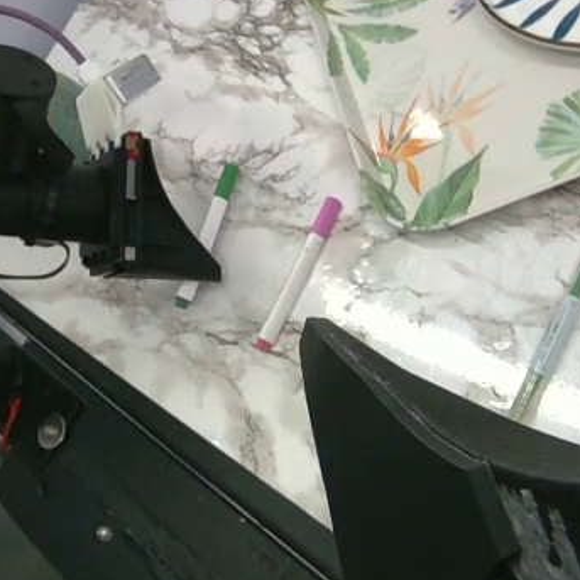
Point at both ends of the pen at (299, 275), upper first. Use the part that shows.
(336, 198) and (262, 351)
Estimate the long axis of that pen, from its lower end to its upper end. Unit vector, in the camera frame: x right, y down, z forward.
(0.43, -0.89, 0.16)
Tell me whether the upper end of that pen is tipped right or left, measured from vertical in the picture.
right
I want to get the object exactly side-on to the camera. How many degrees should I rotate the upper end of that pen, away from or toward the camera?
turn it toward the camera by 11 deg
